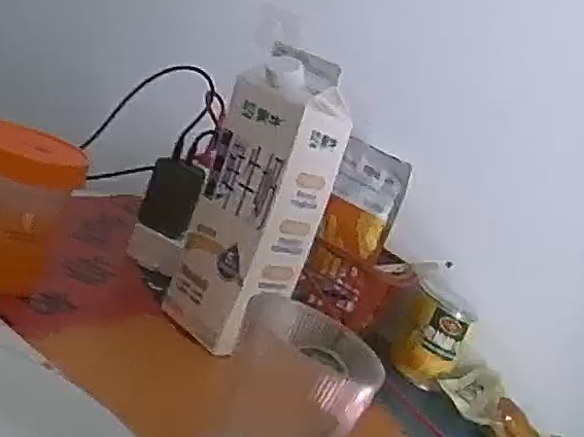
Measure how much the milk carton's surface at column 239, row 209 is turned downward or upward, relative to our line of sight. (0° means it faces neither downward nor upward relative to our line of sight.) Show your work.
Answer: Normal (right, down, forward): [-0.56, -0.07, -0.83]
Result: up by 5 degrees
